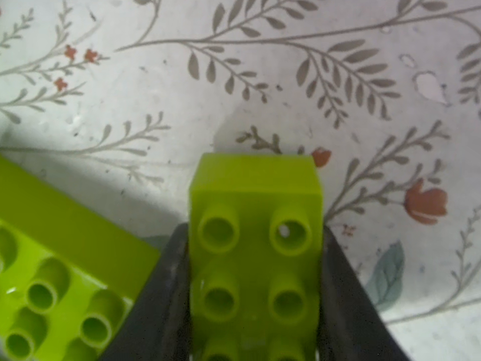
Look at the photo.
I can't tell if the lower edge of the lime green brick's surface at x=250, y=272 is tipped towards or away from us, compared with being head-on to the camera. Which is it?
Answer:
Away
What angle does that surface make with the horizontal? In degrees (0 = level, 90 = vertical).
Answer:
5 degrees
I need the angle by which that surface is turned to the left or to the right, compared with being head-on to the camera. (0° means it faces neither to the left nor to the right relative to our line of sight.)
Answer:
0 degrees
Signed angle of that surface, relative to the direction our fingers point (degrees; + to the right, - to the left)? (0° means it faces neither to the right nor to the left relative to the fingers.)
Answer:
0
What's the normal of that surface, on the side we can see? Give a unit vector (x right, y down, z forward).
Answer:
x=-0.03, y=0.40, z=-0.91
